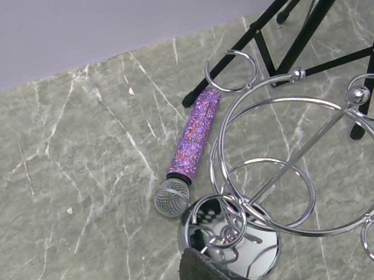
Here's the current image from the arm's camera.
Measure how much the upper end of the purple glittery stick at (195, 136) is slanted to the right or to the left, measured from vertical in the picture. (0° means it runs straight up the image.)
19 deg right.
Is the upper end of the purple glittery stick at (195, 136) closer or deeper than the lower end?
Deeper.
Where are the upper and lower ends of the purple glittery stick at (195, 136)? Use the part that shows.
(211, 87) and (179, 181)
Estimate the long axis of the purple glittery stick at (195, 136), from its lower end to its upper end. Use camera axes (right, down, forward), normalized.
(0.25, -0.76, 0.61)
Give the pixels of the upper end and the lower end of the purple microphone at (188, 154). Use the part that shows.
(213, 87) and (166, 216)
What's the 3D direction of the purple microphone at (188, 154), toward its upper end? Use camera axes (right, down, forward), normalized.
(0.25, -0.74, 0.62)
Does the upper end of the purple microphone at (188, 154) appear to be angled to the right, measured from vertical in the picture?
Yes.
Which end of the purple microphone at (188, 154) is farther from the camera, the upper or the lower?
Upper.
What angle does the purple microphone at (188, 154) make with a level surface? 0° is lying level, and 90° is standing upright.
4 deg.
